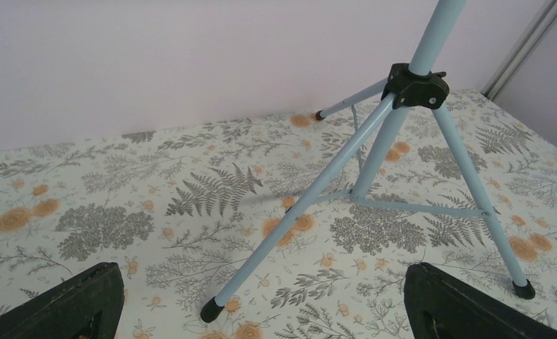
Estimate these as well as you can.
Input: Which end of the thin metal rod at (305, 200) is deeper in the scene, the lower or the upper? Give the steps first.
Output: Ends: upper (394, 95); lower (217, 304)
Axis, lower to upper (right, down, forward): [0.62, -0.77, -0.14]
Result: Lower.
